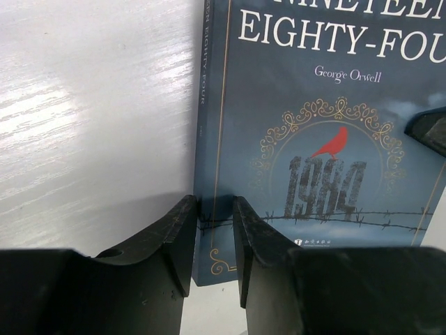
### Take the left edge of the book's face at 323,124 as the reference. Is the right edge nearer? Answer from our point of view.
No.

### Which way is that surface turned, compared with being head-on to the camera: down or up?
Down.

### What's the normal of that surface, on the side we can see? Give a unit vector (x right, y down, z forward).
[0.13, 0.30, -0.94]

